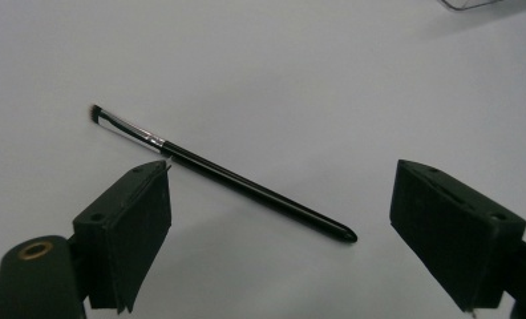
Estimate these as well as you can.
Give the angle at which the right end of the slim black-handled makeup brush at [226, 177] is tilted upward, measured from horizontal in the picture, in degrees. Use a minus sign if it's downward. -26
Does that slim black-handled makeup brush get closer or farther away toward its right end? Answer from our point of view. Closer
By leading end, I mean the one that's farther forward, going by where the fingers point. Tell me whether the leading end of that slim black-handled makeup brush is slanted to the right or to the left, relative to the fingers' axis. Left
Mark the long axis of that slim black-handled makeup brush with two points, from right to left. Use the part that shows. [356, 240] and [90, 110]
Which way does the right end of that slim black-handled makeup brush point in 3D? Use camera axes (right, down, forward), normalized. [0.90, 0.41, -0.17]
